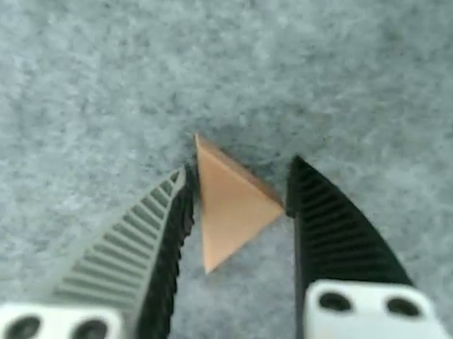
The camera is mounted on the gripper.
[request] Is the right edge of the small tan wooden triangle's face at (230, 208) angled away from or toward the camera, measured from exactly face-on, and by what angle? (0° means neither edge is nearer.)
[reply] toward by 3°
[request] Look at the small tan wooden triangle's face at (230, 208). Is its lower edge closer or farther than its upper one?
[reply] farther
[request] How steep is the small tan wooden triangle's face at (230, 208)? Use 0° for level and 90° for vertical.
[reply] 4°
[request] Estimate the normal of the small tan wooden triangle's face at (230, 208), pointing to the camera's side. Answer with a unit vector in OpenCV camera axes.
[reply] (-0.06, 0.47, -0.88)
